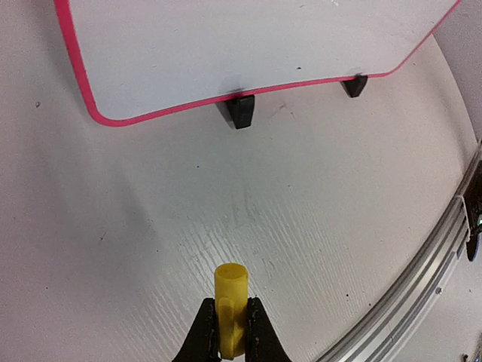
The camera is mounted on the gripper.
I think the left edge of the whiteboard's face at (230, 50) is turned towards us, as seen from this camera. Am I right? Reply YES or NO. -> YES
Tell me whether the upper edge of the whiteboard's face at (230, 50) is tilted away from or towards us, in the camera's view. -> Towards.
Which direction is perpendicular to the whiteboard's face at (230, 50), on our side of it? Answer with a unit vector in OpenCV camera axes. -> [0.42, 0.88, -0.23]
